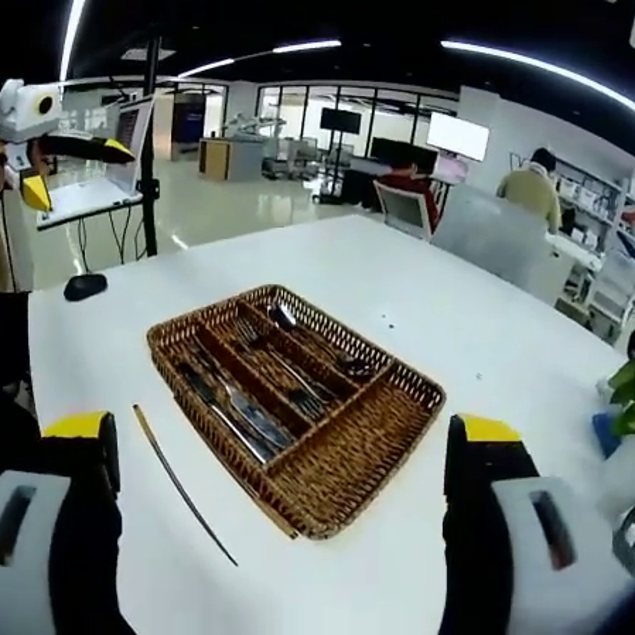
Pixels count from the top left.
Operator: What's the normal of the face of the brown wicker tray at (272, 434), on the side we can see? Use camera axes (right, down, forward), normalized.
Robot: (0.16, -0.79, -0.59)
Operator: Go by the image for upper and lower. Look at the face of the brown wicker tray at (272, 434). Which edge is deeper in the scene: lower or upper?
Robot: upper
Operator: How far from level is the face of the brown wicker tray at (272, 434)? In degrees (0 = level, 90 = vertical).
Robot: 1 deg
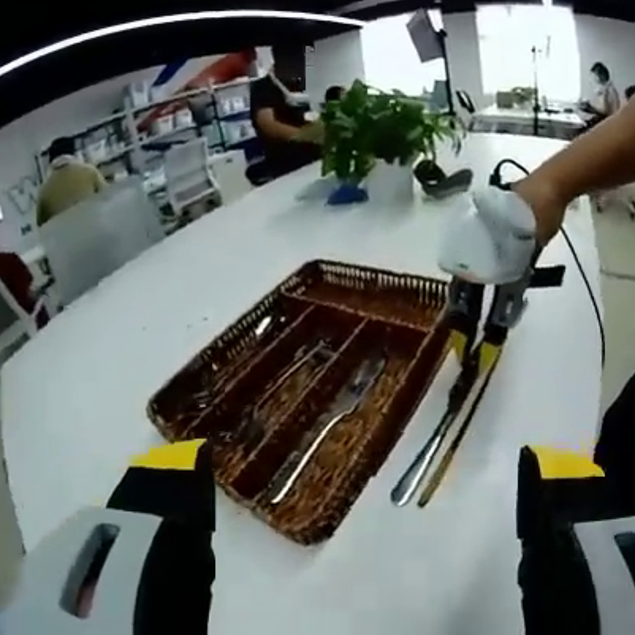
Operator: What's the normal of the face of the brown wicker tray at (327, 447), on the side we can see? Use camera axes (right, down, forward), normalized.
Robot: (-0.21, -0.77, -0.60)
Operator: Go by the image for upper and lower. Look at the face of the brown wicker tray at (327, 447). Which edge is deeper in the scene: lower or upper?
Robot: upper
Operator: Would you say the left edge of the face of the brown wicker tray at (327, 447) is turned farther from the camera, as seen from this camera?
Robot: yes
